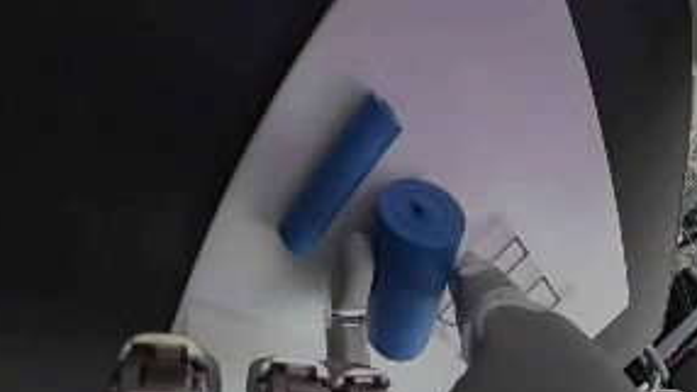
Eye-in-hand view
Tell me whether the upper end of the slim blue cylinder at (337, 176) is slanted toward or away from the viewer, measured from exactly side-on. Toward the viewer
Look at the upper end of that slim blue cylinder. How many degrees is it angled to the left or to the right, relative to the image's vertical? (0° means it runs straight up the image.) To the right by 35°
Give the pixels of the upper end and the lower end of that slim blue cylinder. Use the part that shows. (387, 106) and (289, 248)
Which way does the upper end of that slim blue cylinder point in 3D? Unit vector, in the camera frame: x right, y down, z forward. x=0.64, y=-0.72, z=-0.29
